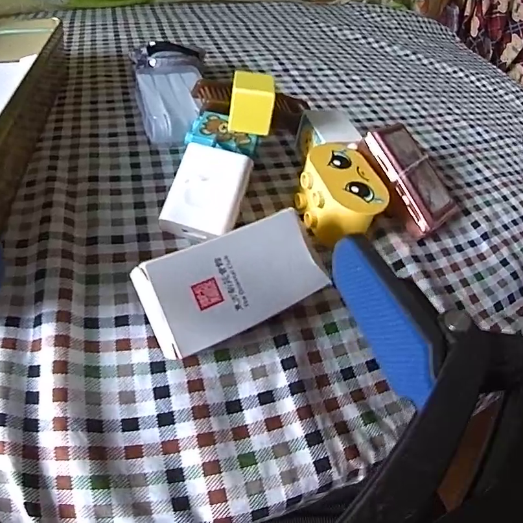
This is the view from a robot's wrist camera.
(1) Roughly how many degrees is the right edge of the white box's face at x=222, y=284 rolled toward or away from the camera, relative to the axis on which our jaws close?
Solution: Away by 13 degrees.
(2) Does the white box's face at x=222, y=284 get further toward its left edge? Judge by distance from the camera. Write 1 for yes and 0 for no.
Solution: 0
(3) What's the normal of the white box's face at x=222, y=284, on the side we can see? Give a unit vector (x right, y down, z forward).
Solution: x=0.45, y=-0.23, z=-0.87
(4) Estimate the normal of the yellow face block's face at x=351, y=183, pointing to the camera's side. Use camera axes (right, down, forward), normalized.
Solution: x=0.19, y=-0.60, z=-0.77
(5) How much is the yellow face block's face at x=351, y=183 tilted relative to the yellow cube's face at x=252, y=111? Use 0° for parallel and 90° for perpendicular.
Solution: 88 degrees.
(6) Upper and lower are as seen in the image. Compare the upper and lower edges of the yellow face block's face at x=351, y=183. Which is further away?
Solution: Upper.
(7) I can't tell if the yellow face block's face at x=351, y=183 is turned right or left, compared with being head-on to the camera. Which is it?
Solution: Right.
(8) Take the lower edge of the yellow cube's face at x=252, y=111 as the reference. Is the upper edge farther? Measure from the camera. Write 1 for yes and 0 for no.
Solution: 0
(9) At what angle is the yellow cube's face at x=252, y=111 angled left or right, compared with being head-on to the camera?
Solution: Left by 2 degrees.
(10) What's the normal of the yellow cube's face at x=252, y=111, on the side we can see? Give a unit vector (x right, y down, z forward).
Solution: x=-0.04, y=0.76, z=-0.65
